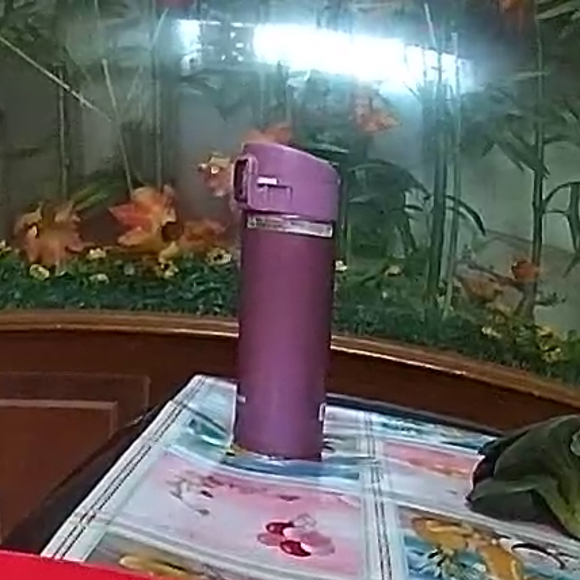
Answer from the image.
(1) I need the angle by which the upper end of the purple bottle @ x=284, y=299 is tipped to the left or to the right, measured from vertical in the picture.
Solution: Right by 2°
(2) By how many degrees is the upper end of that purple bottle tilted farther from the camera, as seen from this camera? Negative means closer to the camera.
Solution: -6
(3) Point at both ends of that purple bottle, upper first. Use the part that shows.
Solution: x=287, y=144 and x=276, y=457
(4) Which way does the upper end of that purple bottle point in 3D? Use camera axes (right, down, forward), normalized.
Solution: x=0.08, y=-0.99, z=-0.09
